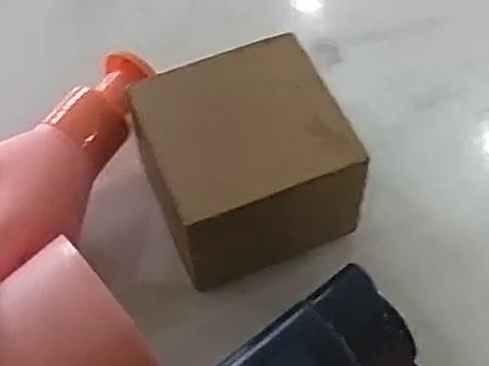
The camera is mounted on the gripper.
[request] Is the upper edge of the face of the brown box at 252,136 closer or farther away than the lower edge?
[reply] Farther away.
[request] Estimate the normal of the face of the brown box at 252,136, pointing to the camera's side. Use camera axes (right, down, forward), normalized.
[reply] x=-0.04, y=-0.55, z=-0.83
